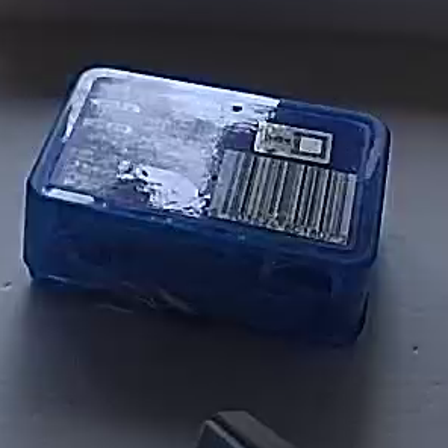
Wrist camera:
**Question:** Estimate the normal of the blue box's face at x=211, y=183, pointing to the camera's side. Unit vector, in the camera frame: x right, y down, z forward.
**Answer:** (0.09, -0.68, -0.72)

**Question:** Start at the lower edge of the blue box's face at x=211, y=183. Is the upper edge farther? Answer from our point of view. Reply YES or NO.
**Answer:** YES

